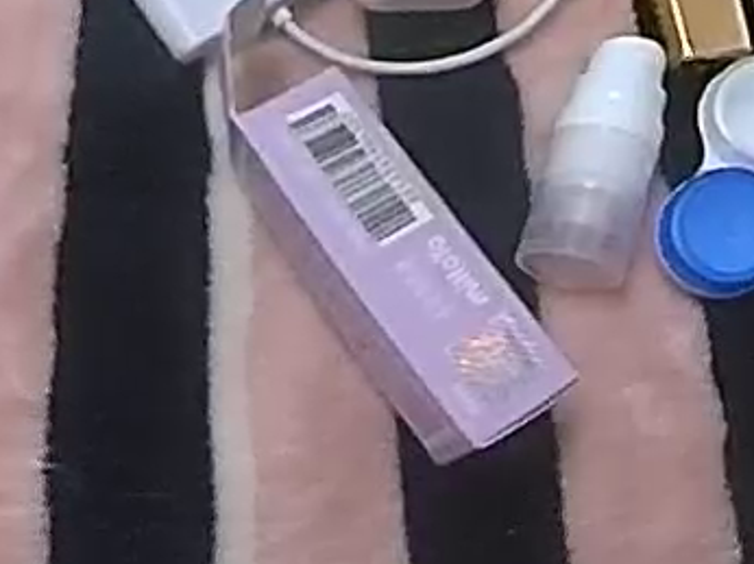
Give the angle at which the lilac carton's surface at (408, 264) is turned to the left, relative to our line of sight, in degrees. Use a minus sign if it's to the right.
-10
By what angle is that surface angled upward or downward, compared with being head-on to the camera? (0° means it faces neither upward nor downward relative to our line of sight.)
upward by 16°
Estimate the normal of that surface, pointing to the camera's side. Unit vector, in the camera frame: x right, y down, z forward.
(0.14, -0.25, -0.96)
